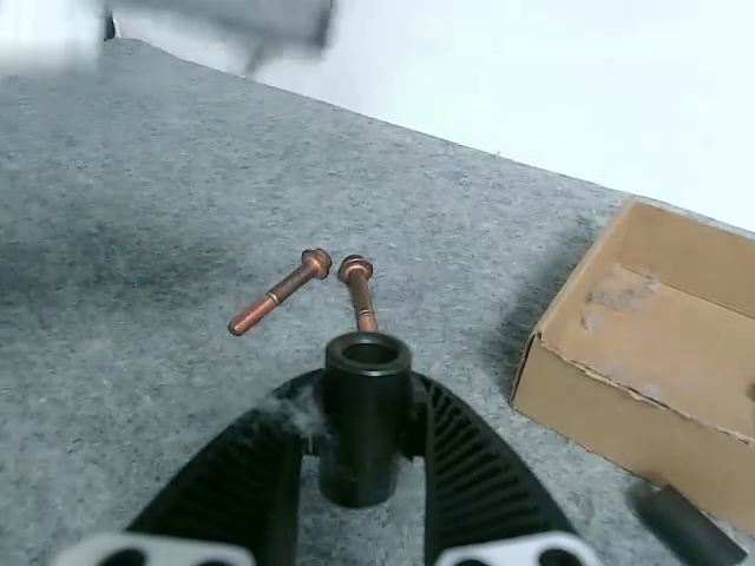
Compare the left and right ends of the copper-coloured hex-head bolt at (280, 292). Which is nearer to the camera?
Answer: Left
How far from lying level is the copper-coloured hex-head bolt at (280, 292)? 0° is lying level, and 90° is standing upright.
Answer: 5 degrees
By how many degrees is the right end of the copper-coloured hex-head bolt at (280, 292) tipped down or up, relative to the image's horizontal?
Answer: Up by 38 degrees
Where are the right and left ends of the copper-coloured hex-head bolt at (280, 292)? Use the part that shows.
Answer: (328, 254) and (230, 332)
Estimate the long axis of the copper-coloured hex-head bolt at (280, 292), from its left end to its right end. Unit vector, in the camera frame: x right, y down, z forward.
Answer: x=0.59, y=-0.55, z=0.59
